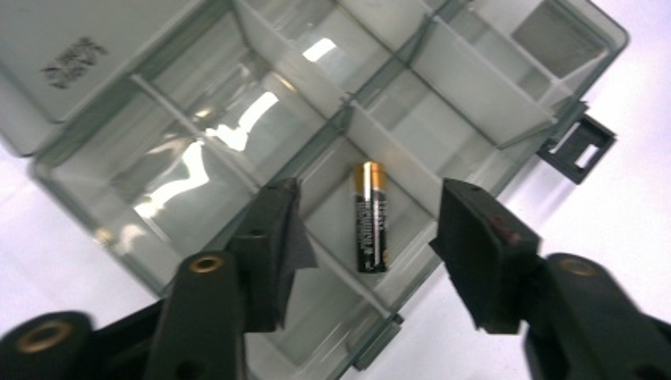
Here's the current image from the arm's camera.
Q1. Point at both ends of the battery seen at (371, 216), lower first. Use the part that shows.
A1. (372, 271) and (370, 162)

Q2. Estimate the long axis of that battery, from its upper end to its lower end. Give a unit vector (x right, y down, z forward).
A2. [0.00, 1.00, -0.10]

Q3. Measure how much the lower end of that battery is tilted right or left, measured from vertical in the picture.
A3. 1 degree right

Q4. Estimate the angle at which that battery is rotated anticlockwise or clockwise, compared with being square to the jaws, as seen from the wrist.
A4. 0 degrees

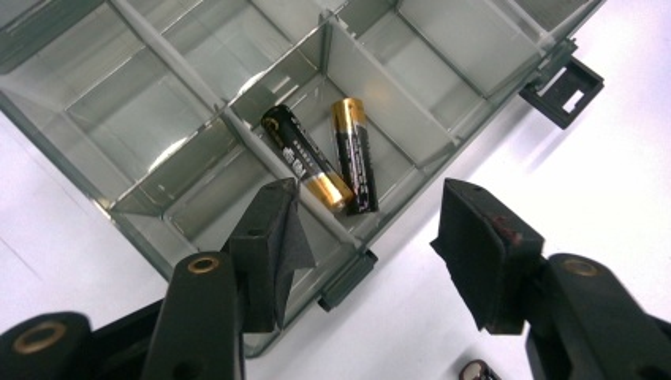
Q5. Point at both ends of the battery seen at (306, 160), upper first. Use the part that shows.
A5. (268, 110) and (343, 207)

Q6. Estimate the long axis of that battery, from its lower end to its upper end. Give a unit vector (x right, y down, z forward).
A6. [-0.60, -0.77, 0.20]

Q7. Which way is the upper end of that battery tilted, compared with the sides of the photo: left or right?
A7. Left

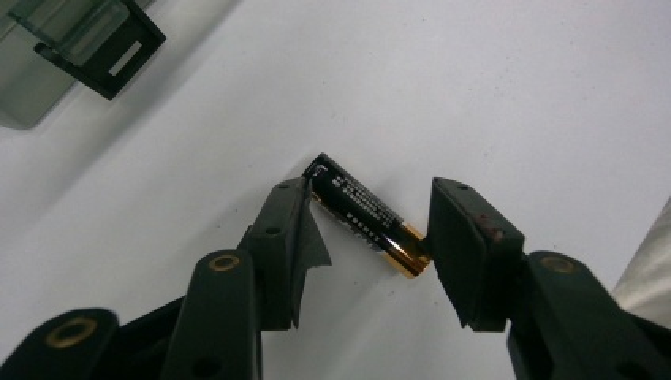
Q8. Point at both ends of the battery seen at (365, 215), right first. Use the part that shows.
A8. (427, 266) and (307, 167)

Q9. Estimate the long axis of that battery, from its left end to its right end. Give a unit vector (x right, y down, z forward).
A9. [0.77, 0.63, 0.03]

